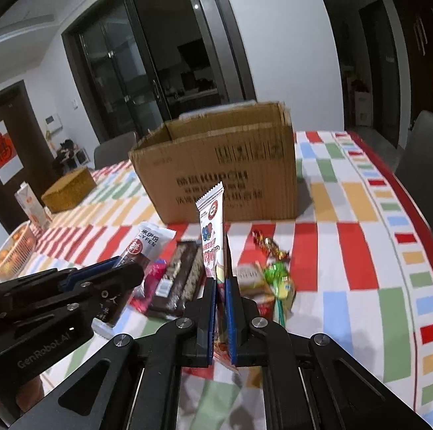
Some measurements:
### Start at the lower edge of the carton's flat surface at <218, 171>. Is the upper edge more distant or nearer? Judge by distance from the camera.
Nearer.

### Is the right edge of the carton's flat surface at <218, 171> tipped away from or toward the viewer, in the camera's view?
Toward.

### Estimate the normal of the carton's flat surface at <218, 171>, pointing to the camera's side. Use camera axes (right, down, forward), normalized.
(-0.22, 0.69, -0.69)

